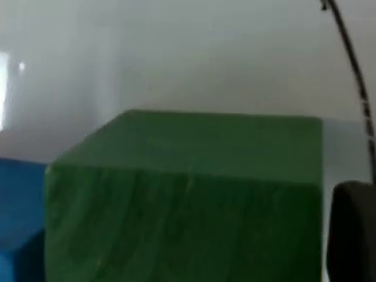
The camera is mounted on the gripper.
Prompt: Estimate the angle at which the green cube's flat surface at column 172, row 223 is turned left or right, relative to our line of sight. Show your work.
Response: Normal (right, down, forward): [-0.24, 0.12, -0.96]
Result: 16° left

